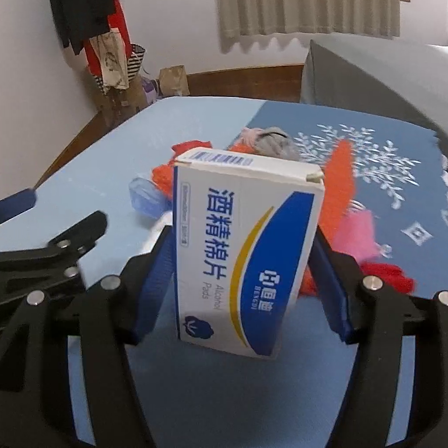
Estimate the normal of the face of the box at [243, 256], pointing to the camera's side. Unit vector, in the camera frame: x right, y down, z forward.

[-0.22, 0.43, -0.88]

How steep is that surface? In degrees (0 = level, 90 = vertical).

67°

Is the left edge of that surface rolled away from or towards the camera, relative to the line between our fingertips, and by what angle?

9° away from the camera

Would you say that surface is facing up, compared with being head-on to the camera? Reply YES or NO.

NO

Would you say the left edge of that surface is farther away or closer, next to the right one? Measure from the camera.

Farther away

